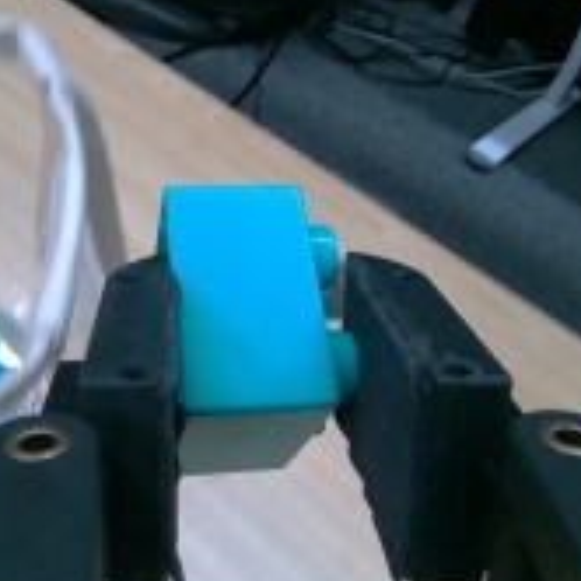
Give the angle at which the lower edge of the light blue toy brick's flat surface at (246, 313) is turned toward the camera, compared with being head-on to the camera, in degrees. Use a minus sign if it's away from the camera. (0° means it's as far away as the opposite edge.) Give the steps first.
Normal (right, down, forward): [0.17, -0.51, -0.84]
Result: 29
